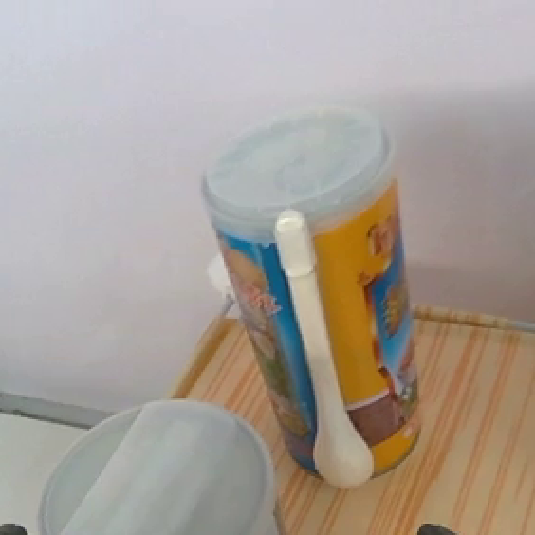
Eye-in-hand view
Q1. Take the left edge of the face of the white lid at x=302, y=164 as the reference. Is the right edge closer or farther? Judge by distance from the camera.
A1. Closer

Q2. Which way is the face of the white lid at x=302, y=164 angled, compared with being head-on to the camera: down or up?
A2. Up

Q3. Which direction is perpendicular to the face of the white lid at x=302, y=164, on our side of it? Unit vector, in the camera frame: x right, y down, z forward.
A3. x=-0.25, y=-0.78, z=-0.58

